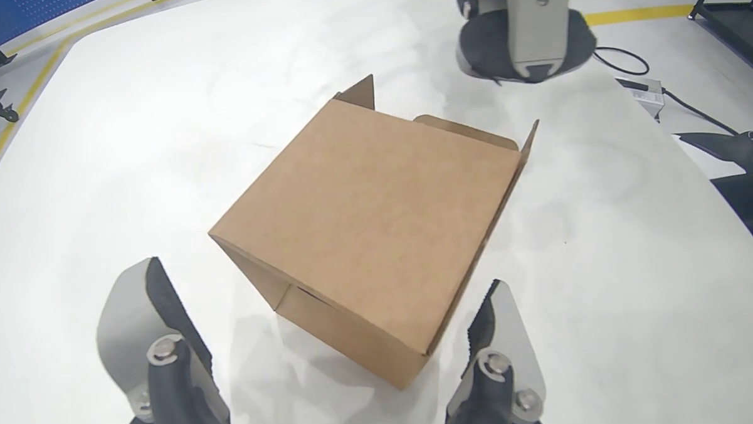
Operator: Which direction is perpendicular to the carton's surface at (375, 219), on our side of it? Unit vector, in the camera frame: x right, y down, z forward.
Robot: (-0.02, -0.60, -0.80)
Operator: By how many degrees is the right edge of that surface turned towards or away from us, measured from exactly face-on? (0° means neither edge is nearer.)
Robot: 2° towards us
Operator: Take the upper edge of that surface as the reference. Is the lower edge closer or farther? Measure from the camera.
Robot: closer
